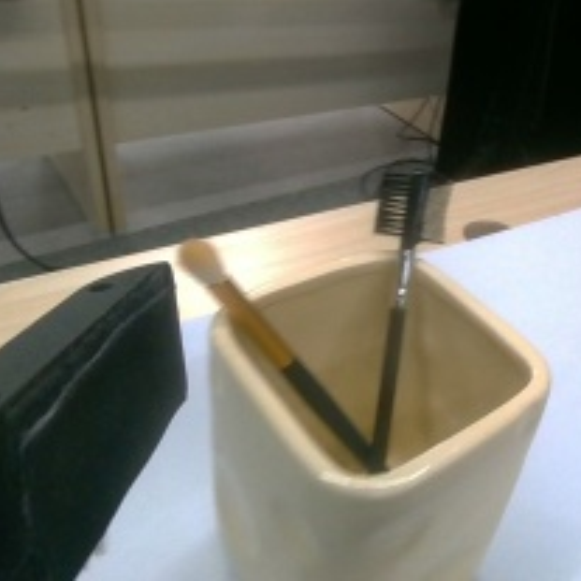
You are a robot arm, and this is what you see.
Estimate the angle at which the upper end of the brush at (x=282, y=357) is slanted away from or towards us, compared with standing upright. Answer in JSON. {"direction": "away", "degrees": 5}
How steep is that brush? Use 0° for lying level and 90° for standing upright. 54°
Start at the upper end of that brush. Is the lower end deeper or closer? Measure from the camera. deeper
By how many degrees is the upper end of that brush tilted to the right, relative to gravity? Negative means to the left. -36
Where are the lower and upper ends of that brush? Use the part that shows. (x=380, y=472) and (x=184, y=242)
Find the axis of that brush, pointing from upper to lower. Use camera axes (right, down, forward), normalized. (0.55, 0.71, 0.45)
